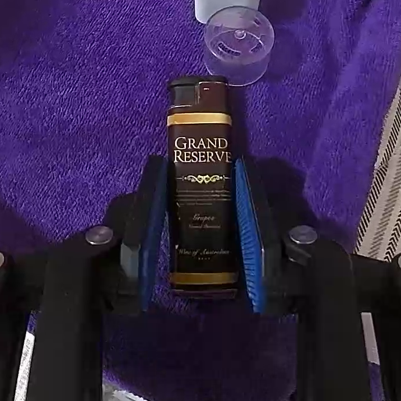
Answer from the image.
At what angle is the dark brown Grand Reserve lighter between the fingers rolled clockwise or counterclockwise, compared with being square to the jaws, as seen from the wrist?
3 degrees counterclockwise

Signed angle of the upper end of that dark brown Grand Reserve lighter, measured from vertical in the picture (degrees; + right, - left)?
-2

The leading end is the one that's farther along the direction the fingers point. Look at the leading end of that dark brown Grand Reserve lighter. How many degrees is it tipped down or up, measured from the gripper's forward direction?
50 degrees up

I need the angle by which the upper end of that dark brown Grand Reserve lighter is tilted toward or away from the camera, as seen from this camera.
8 degrees away from the camera

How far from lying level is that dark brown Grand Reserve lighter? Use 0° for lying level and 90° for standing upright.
0 degrees

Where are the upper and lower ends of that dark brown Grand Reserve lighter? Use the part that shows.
197,76 and 205,298

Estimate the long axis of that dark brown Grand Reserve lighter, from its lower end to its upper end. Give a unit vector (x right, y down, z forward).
[-0.04, -0.99, 0.09]

